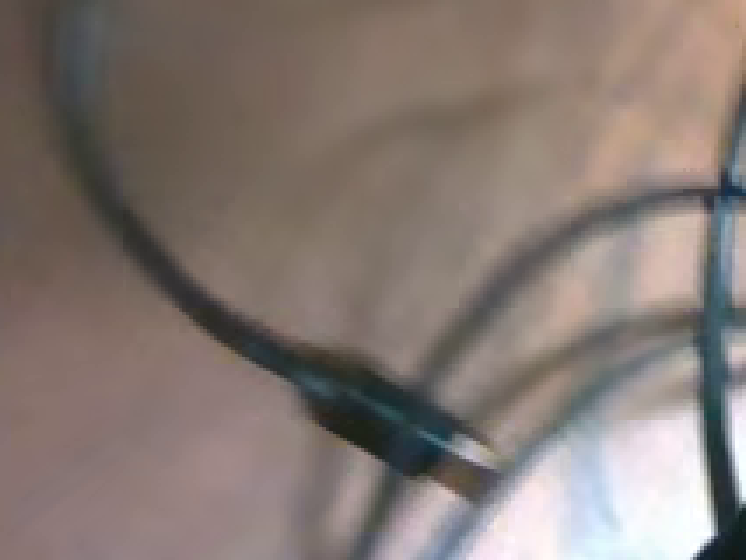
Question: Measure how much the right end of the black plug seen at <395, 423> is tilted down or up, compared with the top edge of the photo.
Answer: down by 31°

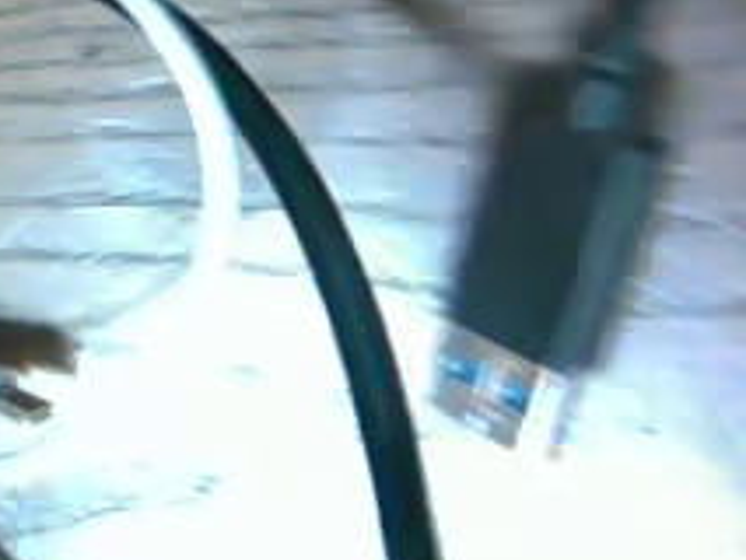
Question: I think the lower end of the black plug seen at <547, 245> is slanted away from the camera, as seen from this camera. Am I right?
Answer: yes

